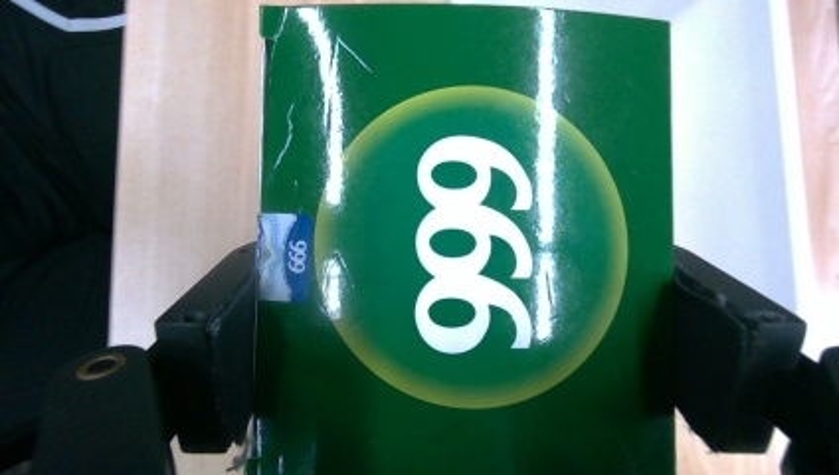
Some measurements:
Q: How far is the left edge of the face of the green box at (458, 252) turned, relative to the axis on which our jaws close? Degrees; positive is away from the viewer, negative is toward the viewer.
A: -1
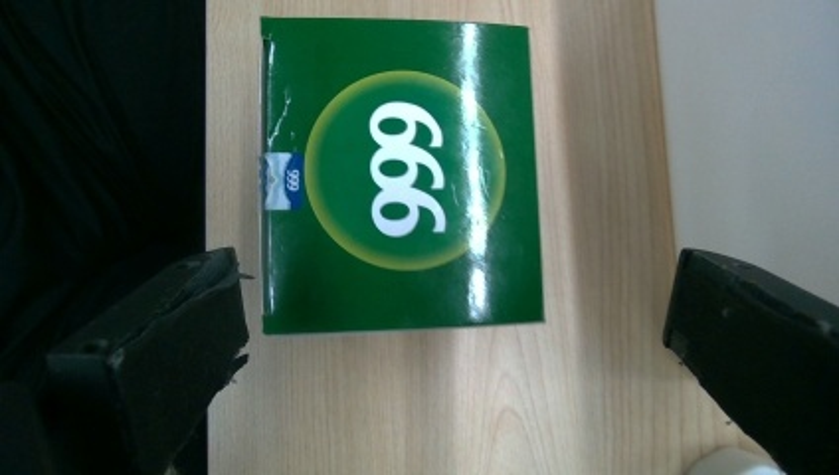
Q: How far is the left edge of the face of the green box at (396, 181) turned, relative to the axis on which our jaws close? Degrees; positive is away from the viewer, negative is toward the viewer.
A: -8
